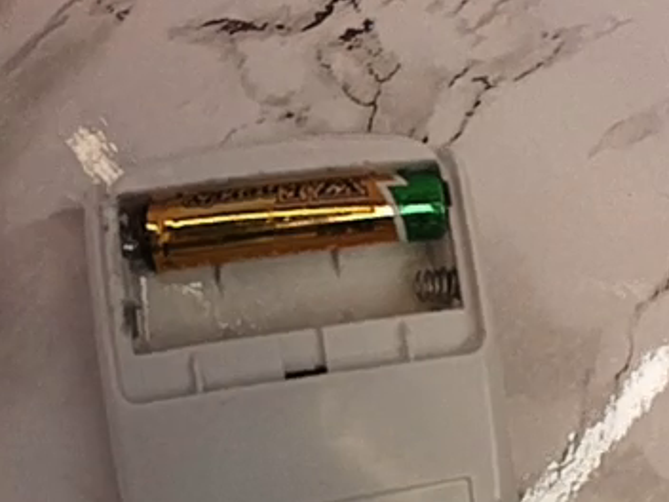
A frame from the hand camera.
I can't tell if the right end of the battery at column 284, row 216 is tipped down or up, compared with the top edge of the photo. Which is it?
Up

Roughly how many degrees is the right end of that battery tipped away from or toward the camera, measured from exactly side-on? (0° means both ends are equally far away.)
6 degrees away from the camera

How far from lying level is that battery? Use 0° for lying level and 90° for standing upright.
1 degree

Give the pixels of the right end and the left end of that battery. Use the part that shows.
column 449, row 197 and column 121, row 245

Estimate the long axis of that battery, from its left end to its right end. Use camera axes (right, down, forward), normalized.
x=0.98, y=-0.14, z=0.17

